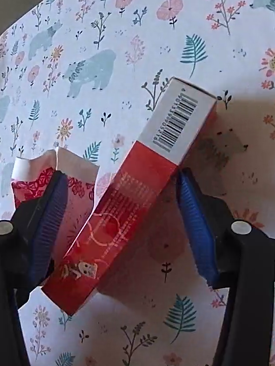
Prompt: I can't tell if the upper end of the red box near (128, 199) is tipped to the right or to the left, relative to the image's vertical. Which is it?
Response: right

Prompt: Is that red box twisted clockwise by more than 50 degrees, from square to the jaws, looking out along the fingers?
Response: no

